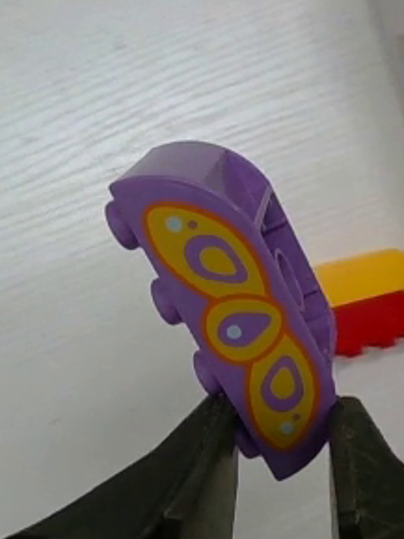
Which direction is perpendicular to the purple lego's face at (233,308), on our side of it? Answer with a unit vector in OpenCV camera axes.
[-0.17, 0.35, -0.92]
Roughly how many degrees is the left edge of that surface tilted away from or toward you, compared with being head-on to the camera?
8° away from me.
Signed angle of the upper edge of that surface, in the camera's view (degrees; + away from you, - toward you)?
-23
